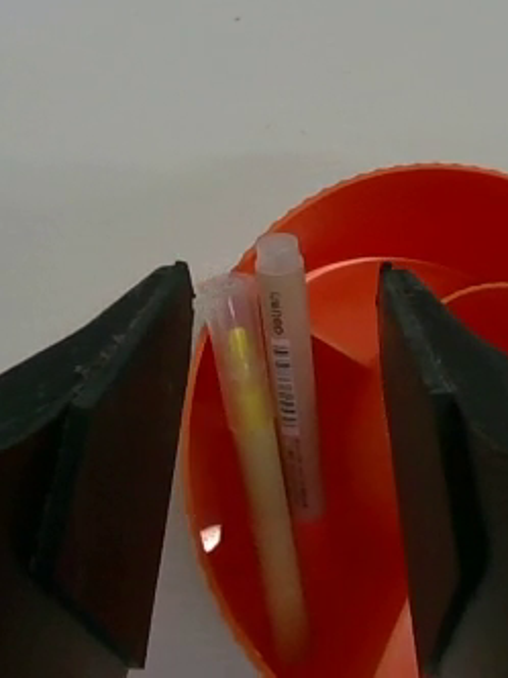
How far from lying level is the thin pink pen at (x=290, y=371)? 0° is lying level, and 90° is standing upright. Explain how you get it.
Ends: upper (x=275, y=232); lower (x=307, y=520)
Axis, lower to upper (right, down, forward): (-0.12, -0.94, -0.33)
Up: (0.11, -0.27, -0.96)
Result: 34 degrees.

